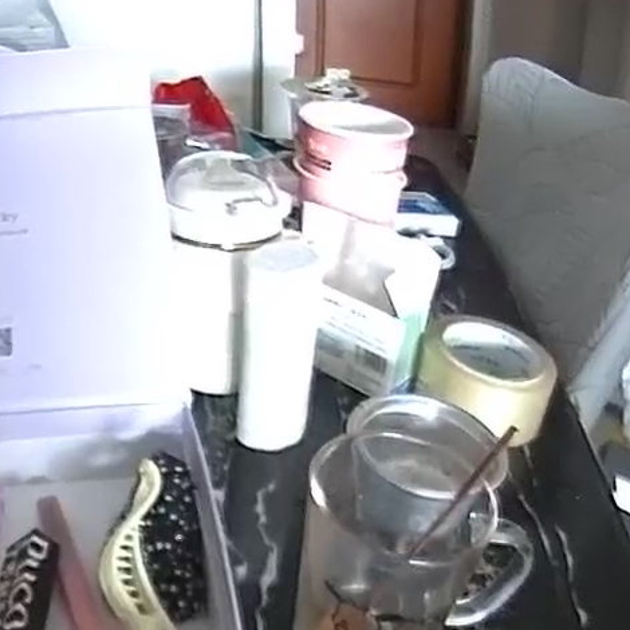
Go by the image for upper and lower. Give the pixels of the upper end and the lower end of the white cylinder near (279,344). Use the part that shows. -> (288,237) and (267,451)
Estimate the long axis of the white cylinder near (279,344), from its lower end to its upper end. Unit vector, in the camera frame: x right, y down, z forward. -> [0.12, -0.88, -0.46]
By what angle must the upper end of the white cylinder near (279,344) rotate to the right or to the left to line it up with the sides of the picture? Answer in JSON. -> {"turn": "left", "degrees": 5}
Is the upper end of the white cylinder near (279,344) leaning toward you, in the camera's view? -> yes
